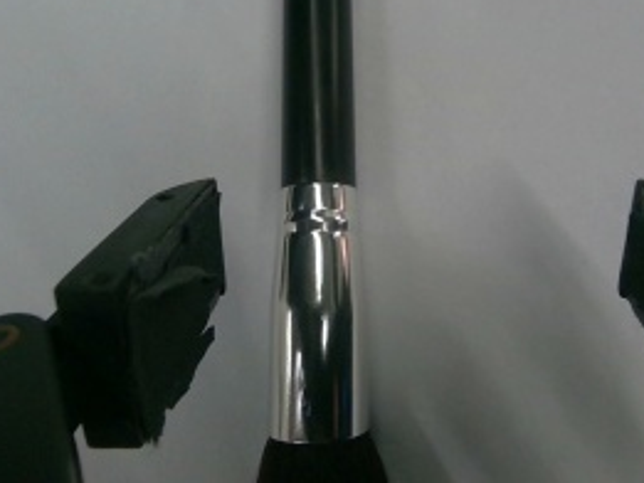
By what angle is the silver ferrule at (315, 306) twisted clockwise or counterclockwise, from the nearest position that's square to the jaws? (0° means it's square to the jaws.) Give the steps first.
Ends: upper (316, 183); lower (315, 441)
Axis, lower to upper (right, down, forward): x=0.00, y=-0.99, z=0.16
Fingers: x=0.08, y=-0.40, z=0.91
Result: 2 deg counterclockwise

